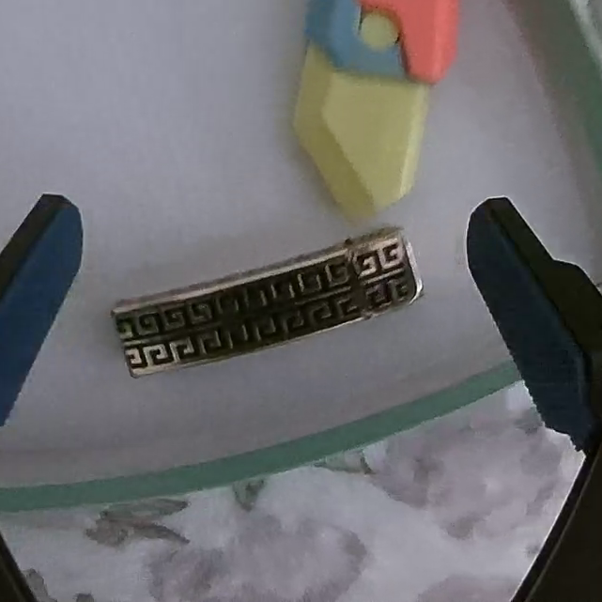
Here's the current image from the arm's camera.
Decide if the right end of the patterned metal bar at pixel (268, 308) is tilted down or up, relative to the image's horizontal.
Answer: Up
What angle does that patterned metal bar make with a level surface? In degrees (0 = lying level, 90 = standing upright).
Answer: 4 deg
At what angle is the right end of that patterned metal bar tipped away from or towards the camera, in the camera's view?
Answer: 0 deg
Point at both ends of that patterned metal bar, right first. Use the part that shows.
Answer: (413, 258) and (120, 347)
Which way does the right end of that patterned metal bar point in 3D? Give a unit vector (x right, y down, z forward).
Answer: (0.95, -0.31, 0.06)
